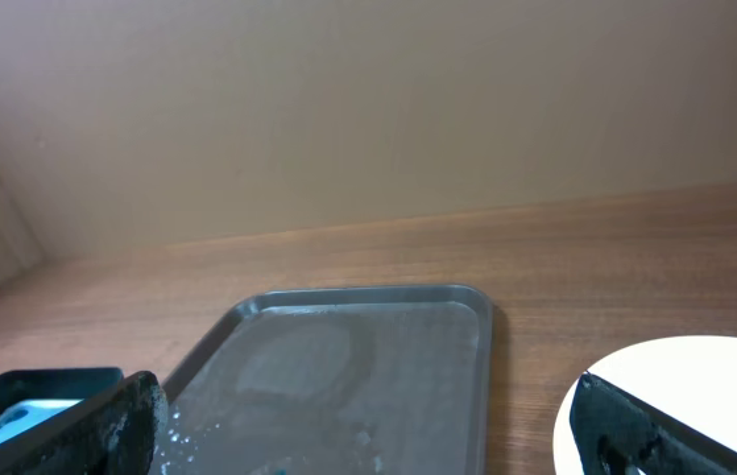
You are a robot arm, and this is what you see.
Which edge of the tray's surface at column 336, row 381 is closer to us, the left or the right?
The right edge.
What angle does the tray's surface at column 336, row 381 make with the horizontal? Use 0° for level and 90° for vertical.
0°.
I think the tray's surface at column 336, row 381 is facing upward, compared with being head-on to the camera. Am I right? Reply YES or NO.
YES
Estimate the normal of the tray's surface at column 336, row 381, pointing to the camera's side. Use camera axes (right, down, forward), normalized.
x=-0.24, y=-0.88, z=-0.42
